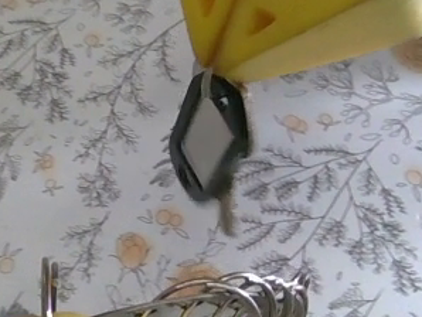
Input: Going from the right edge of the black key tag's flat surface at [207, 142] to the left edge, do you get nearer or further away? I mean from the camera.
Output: Further away.
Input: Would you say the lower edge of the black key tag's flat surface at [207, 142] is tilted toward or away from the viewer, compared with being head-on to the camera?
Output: Away.
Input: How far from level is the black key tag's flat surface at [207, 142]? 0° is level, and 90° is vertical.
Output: 87 degrees.
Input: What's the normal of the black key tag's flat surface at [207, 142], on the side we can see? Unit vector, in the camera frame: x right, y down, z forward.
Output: [-0.79, 0.38, -0.49]
